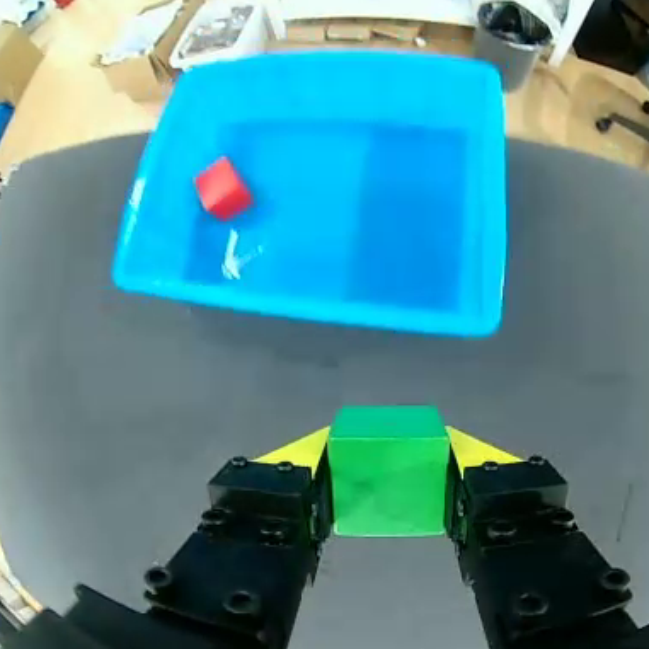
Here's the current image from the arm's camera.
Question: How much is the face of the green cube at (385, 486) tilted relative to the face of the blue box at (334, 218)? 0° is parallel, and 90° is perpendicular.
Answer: 5°

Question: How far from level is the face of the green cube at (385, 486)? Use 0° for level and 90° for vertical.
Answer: 6°

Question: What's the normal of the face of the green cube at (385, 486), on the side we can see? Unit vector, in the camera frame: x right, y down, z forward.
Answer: (-0.19, 0.02, -0.98)

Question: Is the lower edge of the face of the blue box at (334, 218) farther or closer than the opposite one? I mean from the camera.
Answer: Closer

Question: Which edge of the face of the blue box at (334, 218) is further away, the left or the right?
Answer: The left edge

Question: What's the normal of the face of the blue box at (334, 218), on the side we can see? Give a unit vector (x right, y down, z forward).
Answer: (-0.21, -0.07, -0.97)

